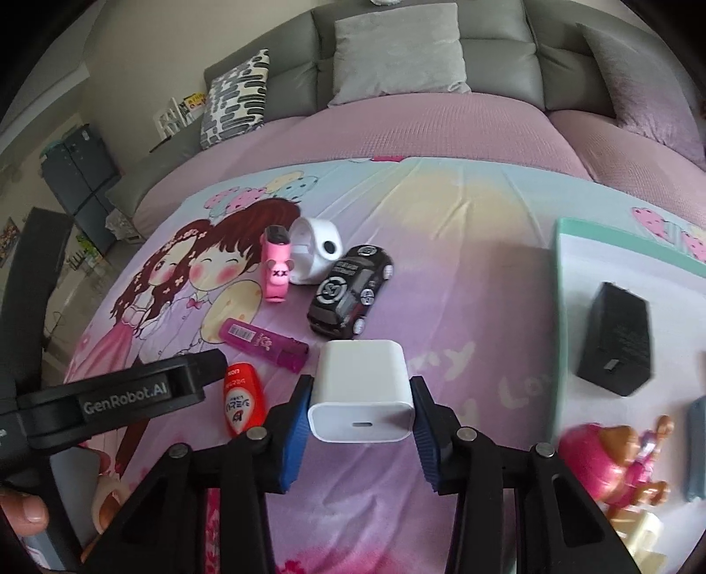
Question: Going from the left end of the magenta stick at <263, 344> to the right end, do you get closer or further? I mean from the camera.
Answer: Closer.

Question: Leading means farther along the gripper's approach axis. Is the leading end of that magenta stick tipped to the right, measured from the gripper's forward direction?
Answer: No.

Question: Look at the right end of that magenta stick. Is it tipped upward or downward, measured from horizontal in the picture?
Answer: Down.

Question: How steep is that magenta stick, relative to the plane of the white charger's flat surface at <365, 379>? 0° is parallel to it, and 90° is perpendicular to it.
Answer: 1°.

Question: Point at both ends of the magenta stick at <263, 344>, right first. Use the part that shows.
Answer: <306, 361> and <220, 327>

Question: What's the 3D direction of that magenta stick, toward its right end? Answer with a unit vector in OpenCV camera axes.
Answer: x=0.88, y=0.16, z=-0.44

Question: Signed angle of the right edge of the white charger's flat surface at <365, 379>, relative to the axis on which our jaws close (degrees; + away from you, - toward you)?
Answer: -1

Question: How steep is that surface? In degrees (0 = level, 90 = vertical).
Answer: 26°.

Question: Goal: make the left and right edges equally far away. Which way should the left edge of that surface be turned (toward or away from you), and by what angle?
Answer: 0°.

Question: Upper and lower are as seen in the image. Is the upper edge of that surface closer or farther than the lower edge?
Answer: Farther.

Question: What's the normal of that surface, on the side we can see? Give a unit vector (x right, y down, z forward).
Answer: x=-0.03, y=-0.90, z=-0.44

